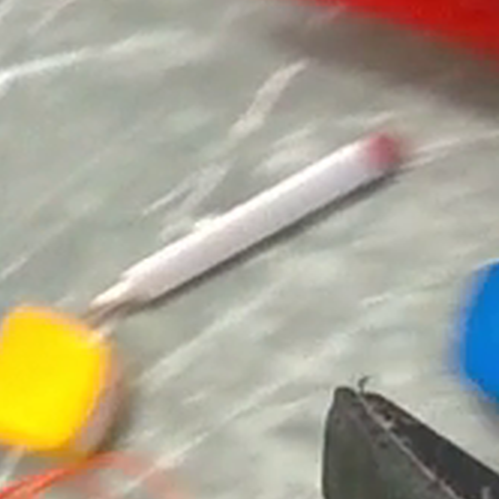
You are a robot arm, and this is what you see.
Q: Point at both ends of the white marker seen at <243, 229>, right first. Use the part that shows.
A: <399, 142> and <91, 313>
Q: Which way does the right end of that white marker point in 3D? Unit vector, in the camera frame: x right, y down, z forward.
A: (0.86, -0.48, -0.18)
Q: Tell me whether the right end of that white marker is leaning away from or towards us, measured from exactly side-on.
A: Towards.
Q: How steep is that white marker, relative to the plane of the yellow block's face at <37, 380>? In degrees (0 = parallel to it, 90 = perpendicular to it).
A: 4 deg.
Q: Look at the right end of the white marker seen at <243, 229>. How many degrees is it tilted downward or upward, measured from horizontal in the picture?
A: 29 deg up.
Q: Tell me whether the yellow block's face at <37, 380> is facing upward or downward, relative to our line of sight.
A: Up.
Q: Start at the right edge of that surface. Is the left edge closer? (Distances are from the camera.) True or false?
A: False.
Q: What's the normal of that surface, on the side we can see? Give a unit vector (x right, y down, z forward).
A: (-0.32, -0.41, -0.86)
